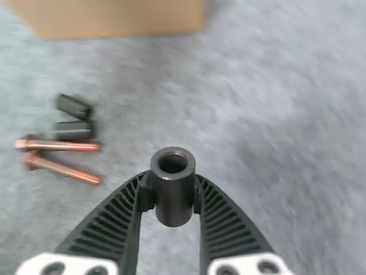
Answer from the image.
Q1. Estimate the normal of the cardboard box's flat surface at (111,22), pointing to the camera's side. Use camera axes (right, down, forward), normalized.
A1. x=-0.02, y=0.96, z=-0.29

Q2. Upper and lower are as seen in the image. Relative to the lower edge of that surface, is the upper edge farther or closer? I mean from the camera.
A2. closer

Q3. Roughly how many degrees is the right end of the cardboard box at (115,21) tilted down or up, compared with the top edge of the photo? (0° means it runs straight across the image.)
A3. up by 3 degrees

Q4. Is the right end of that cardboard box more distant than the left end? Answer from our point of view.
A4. no

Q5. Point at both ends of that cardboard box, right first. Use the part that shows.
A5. (203,17) and (14,26)

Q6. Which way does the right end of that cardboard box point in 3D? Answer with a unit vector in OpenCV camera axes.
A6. x=1.00, y=-0.01, z=-0.09

